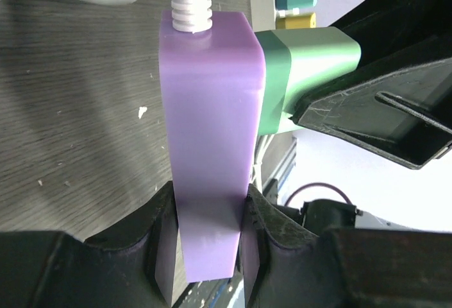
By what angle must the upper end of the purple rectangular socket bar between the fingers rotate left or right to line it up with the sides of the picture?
0°

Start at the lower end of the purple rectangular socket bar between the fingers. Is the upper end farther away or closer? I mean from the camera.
Closer

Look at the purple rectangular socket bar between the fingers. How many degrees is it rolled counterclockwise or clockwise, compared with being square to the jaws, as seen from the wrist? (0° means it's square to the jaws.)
1° clockwise

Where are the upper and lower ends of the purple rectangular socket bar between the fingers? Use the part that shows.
(209, 11) and (208, 282)

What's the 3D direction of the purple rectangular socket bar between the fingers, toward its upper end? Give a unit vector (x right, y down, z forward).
[0.04, -0.76, -0.65]

